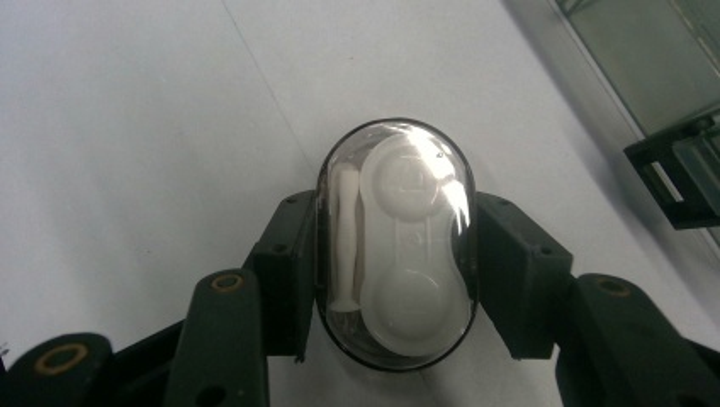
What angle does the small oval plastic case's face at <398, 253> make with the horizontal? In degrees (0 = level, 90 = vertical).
2°.

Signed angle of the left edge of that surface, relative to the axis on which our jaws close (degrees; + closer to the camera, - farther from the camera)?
-1

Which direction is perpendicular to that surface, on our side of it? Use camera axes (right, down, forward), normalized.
(0.00, -0.12, -0.99)

